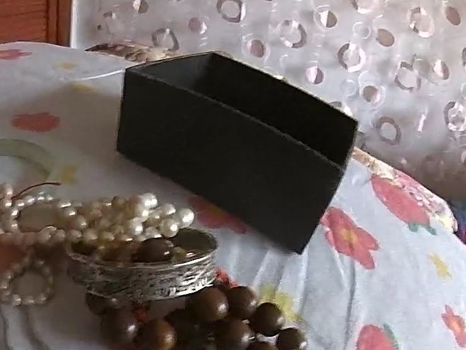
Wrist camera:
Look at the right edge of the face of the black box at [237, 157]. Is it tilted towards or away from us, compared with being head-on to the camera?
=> Towards
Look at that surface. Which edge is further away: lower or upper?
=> Lower
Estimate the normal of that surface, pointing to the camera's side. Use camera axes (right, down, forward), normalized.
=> (-0.38, 0.35, -0.86)
